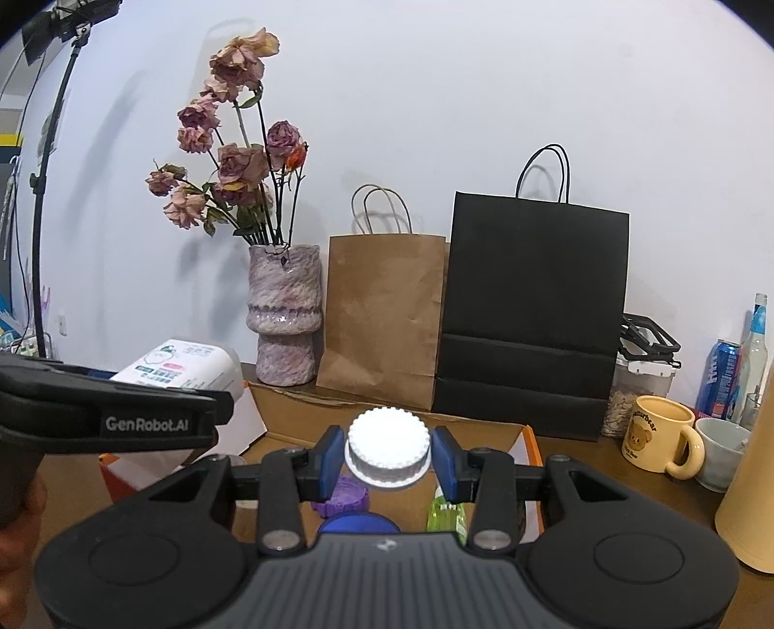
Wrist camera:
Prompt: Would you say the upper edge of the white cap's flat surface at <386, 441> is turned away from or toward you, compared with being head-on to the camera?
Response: away from me

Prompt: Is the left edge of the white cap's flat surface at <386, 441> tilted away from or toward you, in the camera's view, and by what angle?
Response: toward me by 3 deg

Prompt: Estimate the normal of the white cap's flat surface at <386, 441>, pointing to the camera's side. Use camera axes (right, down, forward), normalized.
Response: x=0.04, y=-0.85, z=-0.53

